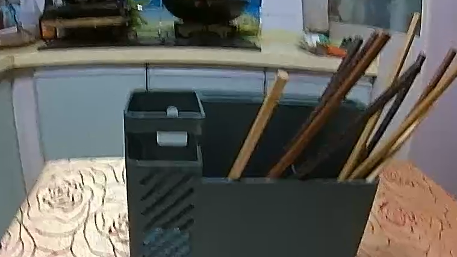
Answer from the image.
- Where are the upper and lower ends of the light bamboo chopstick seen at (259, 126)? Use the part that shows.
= (285, 71) and (231, 180)
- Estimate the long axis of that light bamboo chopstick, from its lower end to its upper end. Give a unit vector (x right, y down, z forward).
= x=0.32, y=-0.73, z=-0.60
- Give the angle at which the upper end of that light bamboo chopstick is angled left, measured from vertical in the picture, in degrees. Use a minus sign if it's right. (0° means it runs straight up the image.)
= -26
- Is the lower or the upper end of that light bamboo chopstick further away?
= Lower
